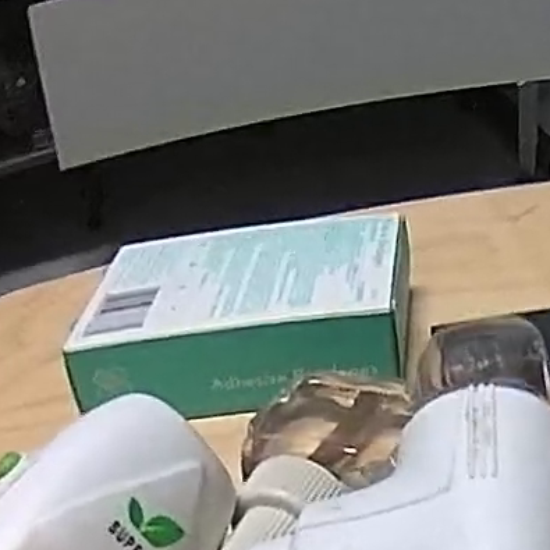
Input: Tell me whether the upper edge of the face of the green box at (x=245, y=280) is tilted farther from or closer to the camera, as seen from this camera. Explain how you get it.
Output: Normal (right, down, forward): (-0.18, -0.88, -0.44)
Result: Farther from the camera.
